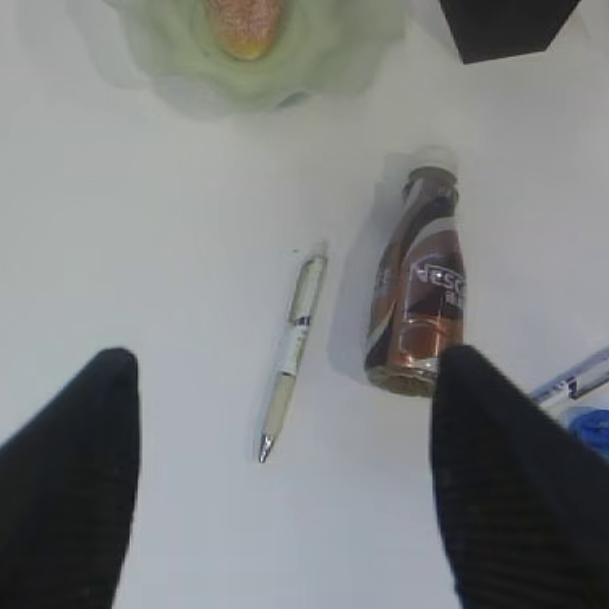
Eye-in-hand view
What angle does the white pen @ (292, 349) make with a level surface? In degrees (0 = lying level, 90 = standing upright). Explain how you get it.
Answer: Ends: upper (320, 241); lower (263, 463)
Axis, lower to upper (right, down, forward): [0.24, -0.92, 0.31]
Up: [0.12, -0.28, -0.95]
Result: 1 degree.
